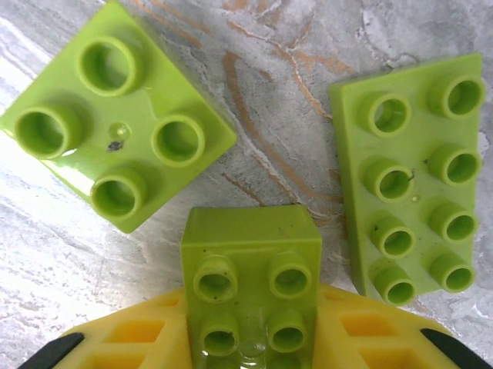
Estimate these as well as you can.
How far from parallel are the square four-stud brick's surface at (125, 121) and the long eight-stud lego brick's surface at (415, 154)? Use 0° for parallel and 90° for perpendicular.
3°
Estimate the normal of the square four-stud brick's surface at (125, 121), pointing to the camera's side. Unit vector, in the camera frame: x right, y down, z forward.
(0.07, 0.31, -0.95)
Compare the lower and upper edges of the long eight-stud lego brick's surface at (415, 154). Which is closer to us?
upper
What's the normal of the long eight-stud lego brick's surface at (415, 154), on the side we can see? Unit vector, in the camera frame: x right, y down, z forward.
(0.03, 0.34, -0.94)
